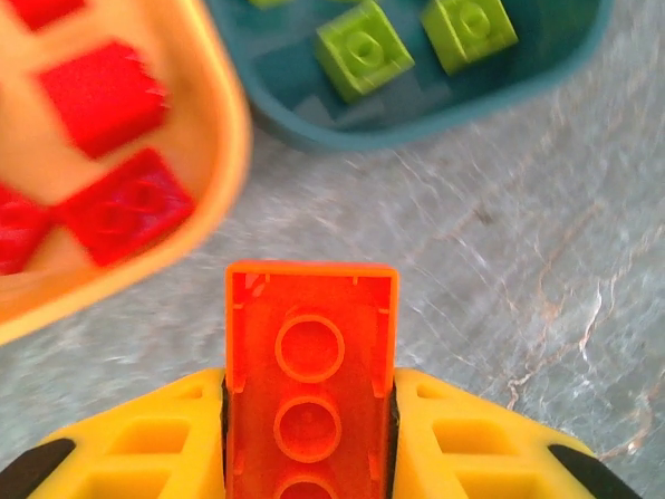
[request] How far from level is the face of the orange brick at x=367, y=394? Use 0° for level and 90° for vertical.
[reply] 12°
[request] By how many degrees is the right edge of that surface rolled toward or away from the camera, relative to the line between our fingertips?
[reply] 0°
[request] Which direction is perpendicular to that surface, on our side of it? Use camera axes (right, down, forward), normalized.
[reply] (0.04, 0.04, -1.00)
